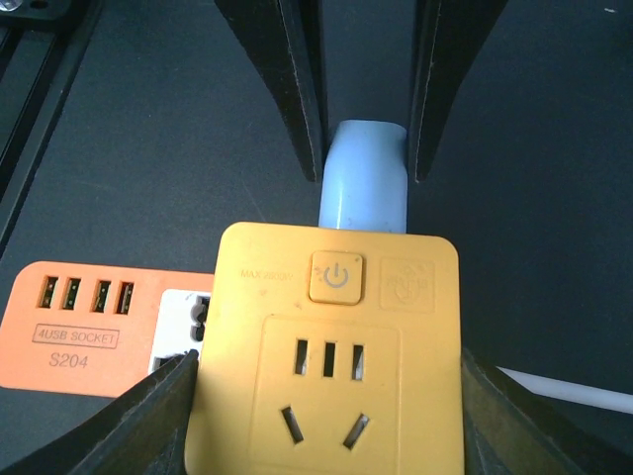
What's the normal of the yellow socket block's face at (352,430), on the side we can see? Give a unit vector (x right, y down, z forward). x=-0.01, y=-0.33, z=-0.94
